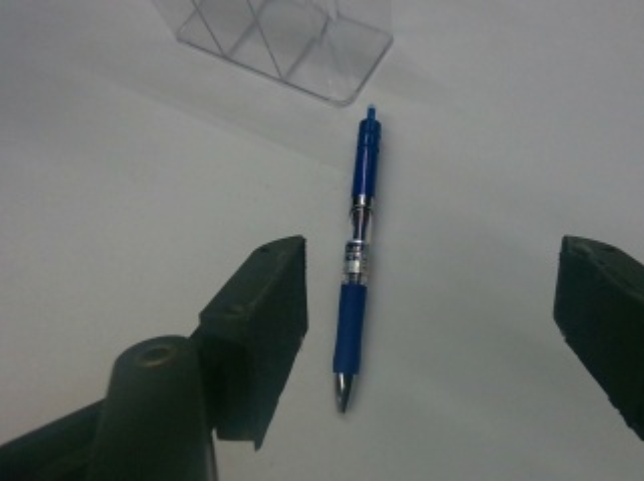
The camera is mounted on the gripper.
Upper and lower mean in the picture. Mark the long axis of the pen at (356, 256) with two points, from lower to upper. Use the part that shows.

(341, 411) and (371, 105)

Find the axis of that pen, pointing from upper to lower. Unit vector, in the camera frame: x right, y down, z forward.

x=-0.12, y=0.95, z=-0.30

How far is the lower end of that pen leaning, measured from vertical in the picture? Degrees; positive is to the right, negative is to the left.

-6

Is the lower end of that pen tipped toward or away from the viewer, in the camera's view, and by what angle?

toward by 18 degrees

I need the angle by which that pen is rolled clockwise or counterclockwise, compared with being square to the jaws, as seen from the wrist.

CW by 5 degrees

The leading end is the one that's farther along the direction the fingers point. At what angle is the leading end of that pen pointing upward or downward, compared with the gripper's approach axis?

up by 54 degrees

